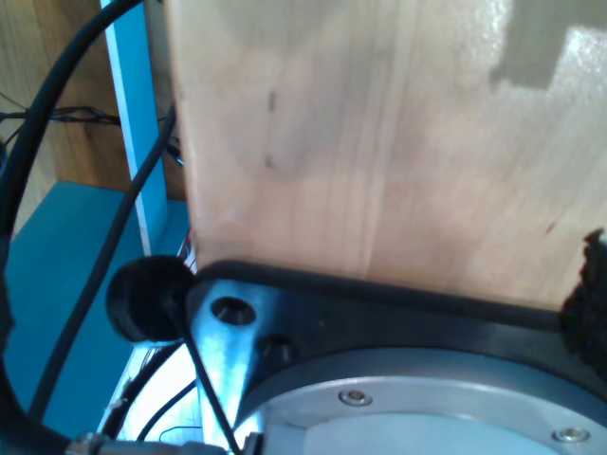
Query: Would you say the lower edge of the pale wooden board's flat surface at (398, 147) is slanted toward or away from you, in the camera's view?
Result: away
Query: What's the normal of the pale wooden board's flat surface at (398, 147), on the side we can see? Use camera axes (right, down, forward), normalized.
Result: [-0.16, 0.67, -0.73]
